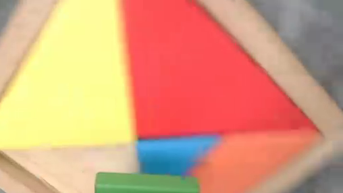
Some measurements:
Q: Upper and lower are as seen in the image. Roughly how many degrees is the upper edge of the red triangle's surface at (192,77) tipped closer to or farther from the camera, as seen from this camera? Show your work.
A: Normal (right, down, forward): [0.11, 0.33, -0.94]
Result: 17° closer to the camera
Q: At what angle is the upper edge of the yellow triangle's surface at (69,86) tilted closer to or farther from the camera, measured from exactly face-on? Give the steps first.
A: Normal (right, down, forward): [0.09, 0.33, -0.94]
Result: 18° closer to the camera
